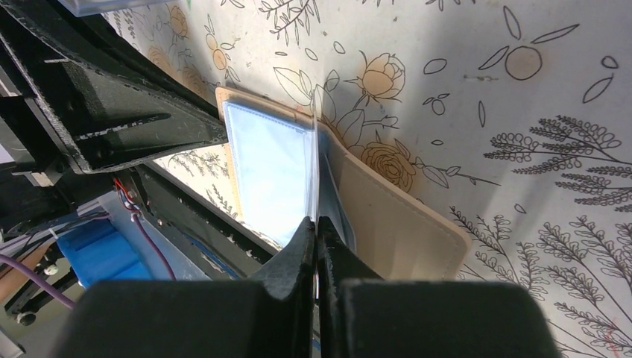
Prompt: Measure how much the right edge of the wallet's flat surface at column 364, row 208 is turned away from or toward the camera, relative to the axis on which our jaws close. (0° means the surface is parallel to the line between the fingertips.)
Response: 36° toward

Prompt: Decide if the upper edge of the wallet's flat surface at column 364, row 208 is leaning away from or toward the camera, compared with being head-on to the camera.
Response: toward

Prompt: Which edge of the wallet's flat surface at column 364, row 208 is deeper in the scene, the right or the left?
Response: left

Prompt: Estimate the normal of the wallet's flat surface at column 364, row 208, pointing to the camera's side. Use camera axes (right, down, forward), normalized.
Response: (-0.60, 0.37, -0.71)

